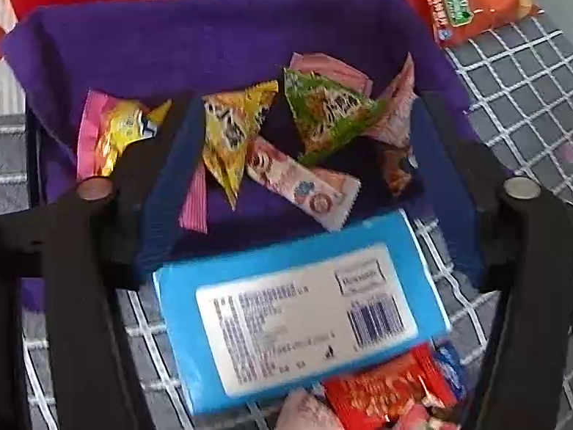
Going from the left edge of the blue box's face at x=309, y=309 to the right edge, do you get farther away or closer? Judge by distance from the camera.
farther away
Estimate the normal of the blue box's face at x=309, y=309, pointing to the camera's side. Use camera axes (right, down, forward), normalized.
x=0.23, y=-0.24, z=-0.94
